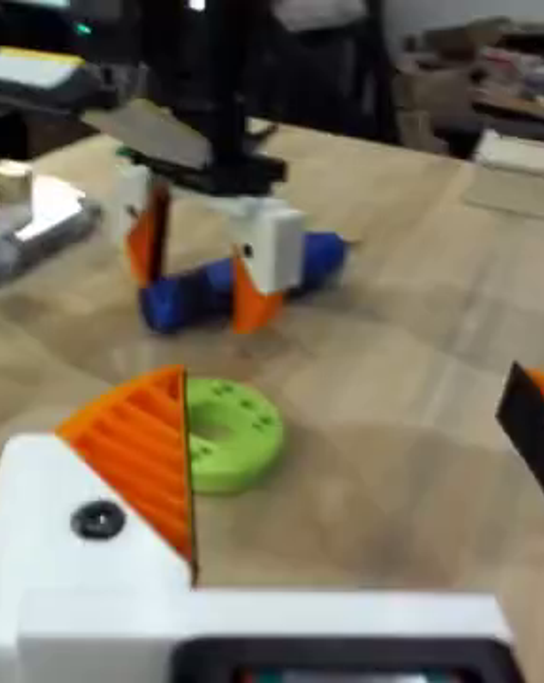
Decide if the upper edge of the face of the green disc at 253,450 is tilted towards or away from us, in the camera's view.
away
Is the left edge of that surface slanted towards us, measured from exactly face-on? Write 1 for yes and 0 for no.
1
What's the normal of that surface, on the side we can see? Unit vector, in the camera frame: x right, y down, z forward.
x=0.14, y=-0.62, z=-0.77
